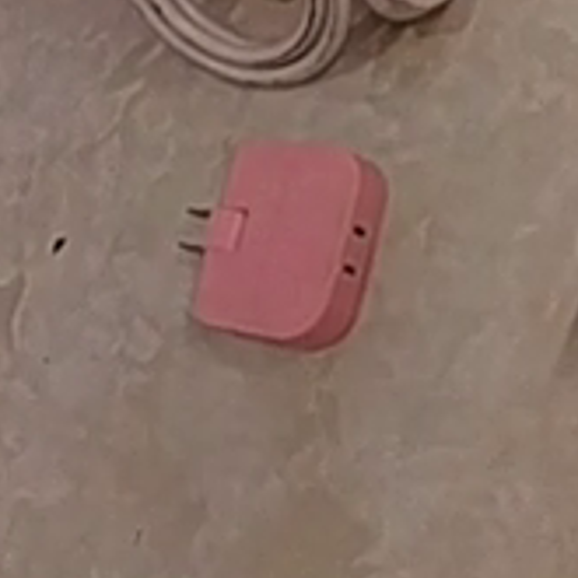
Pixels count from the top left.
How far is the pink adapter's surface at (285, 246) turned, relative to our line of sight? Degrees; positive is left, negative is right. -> 35
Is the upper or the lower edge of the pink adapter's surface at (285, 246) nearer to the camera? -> the lower edge
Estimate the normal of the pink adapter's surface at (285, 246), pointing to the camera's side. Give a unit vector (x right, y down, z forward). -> [-0.54, -0.27, -0.80]
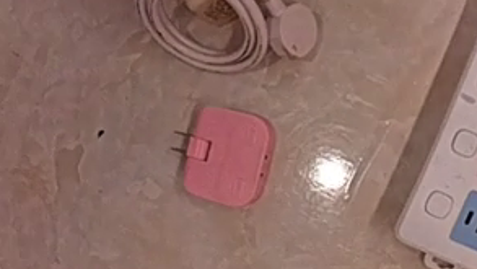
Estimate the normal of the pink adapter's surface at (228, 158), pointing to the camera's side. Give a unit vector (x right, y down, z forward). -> [-0.31, -0.06, -0.95]
